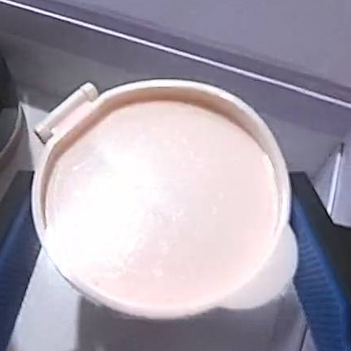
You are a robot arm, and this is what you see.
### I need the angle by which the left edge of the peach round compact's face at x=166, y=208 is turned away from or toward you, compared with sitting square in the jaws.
0°.

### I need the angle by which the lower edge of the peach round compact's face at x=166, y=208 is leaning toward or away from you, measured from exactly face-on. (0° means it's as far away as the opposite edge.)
19° toward me.

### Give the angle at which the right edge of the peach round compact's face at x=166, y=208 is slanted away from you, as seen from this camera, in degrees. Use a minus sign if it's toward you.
1

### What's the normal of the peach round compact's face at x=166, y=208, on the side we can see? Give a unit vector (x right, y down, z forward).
x=0.02, y=-0.39, z=-0.92

